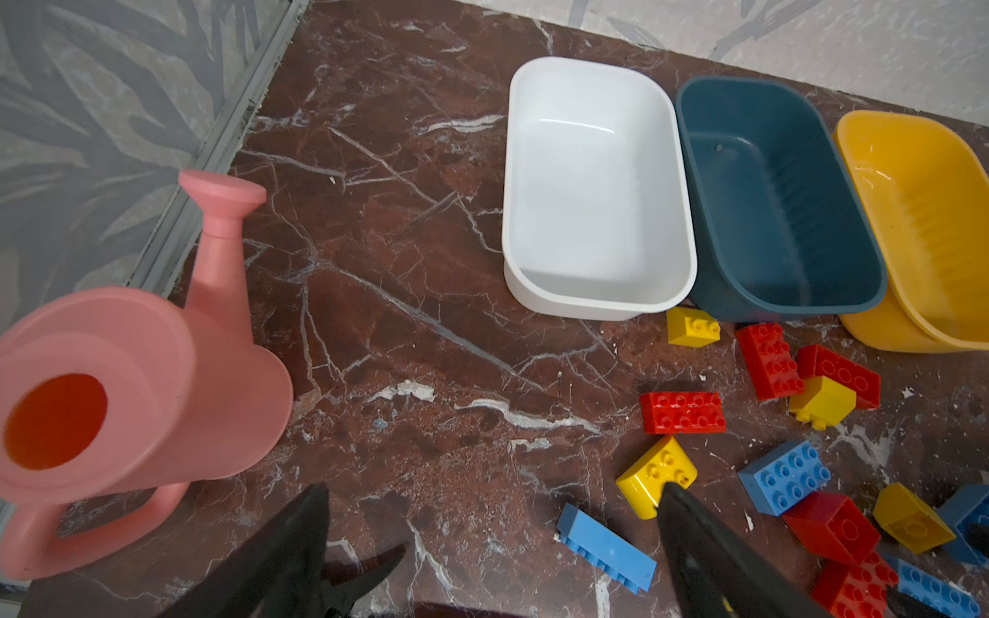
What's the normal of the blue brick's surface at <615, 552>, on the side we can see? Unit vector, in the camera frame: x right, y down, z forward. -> (0.12, -0.33, -0.94)
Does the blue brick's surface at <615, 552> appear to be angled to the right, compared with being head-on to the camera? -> Yes.
